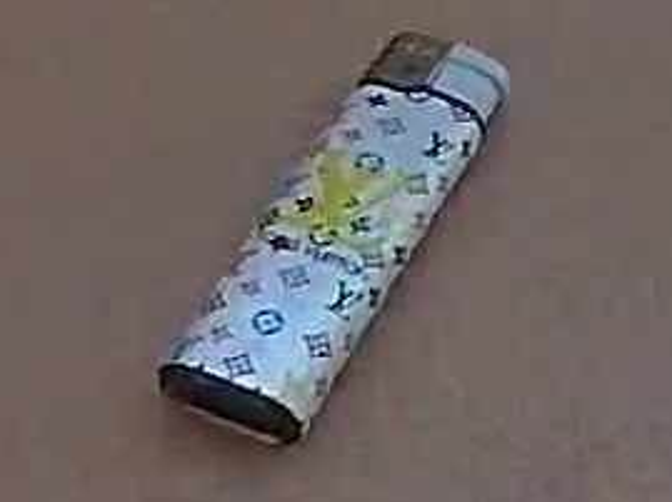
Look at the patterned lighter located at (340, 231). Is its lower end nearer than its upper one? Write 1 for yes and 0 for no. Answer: 1
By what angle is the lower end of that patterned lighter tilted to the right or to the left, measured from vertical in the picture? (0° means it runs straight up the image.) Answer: 33° to the left
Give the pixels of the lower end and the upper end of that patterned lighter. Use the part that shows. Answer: (218, 426) and (470, 42)
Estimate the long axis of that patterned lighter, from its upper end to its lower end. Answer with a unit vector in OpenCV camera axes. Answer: x=-0.43, y=0.66, z=-0.62
